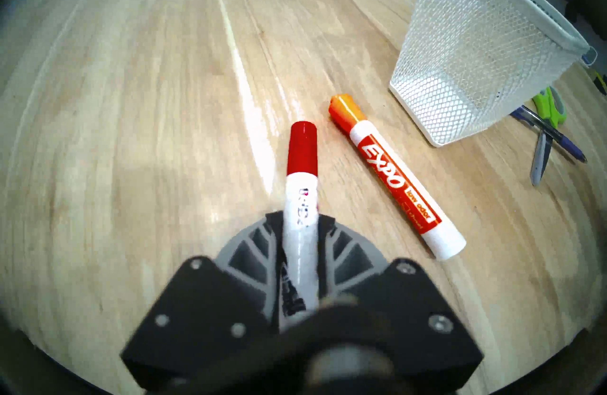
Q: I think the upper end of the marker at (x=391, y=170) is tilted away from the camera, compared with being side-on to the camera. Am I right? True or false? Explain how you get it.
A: Ends: upper (x=333, y=96); lower (x=454, y=255)
Axis, lower to upper (right, down, forward): x=-0.48, y=-0.83, z=0.26
Result: True.
